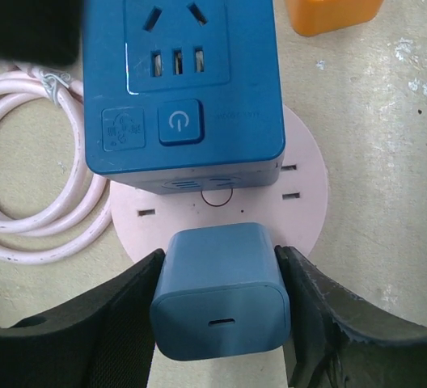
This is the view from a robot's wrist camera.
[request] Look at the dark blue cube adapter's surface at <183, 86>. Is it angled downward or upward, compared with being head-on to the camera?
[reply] Up.
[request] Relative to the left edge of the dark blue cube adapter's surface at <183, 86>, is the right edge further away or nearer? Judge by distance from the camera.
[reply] Nearer.
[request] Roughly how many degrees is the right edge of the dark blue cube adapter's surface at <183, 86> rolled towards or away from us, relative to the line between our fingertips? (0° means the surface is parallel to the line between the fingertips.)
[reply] Towards by 3°.
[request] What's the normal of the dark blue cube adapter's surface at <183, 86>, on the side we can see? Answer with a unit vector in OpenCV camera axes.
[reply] x=-0.13, y=-0.08, z=-0.99
